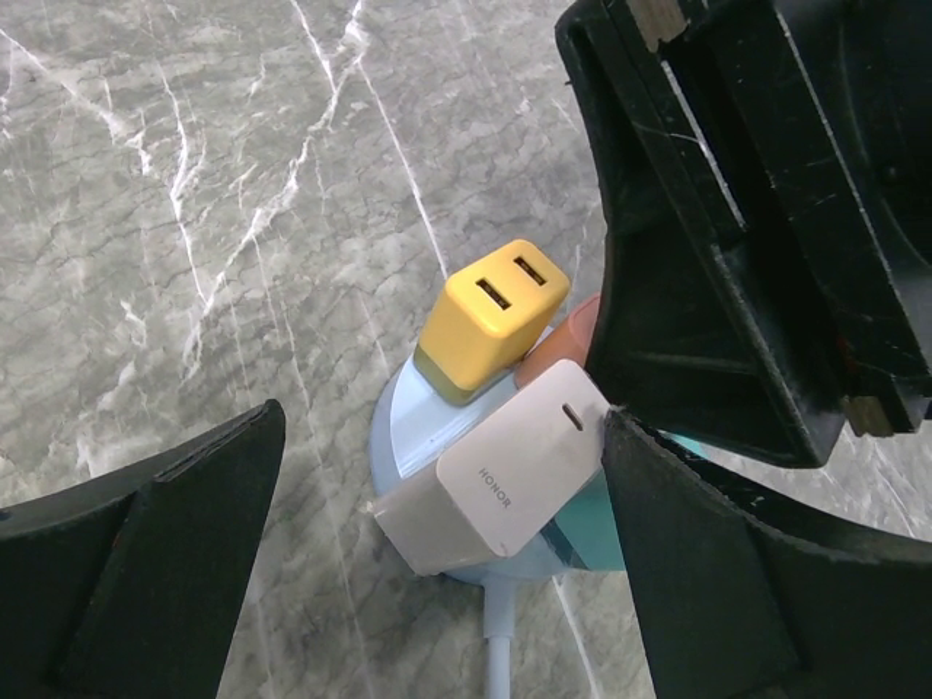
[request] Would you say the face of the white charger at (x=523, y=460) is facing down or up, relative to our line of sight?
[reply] Up
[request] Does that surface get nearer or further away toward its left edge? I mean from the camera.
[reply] Nearer
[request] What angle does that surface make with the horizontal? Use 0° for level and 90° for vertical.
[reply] 2 deg
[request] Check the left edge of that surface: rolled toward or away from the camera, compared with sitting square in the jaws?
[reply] Toward
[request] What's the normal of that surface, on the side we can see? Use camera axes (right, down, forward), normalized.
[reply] x=0.35, y=-0.41, z=-0.84
